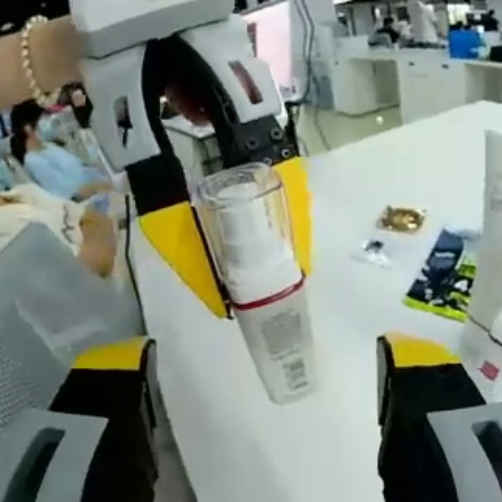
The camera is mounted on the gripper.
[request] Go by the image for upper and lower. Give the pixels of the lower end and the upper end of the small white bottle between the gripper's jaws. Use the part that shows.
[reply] 293,400 and 235,167
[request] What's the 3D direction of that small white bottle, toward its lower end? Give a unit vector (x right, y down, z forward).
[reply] (0.21, 0.85, 0.48)
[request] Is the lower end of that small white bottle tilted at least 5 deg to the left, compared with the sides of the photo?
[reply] nope
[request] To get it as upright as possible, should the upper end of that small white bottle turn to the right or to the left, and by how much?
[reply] turn it to the left by 2 deg
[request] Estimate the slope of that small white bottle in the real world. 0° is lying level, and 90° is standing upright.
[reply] 85 deg
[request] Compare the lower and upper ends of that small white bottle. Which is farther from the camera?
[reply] the lower end
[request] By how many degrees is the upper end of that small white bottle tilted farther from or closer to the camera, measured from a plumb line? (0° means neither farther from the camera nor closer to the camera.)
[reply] farther from the camera by 4 deg
